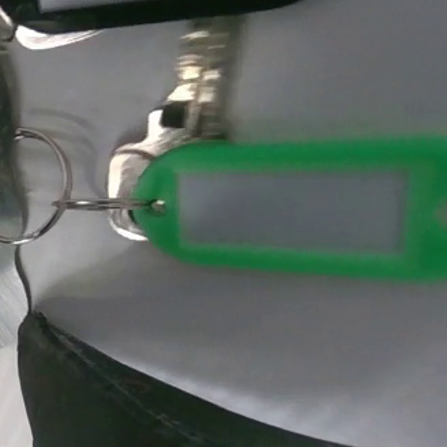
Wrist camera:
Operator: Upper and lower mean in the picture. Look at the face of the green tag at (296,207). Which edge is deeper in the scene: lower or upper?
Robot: Lower
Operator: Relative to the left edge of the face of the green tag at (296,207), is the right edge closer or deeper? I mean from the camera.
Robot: Closer
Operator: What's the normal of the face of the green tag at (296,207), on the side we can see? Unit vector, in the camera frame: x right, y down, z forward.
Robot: [-0.28, 0.47, -0.83]
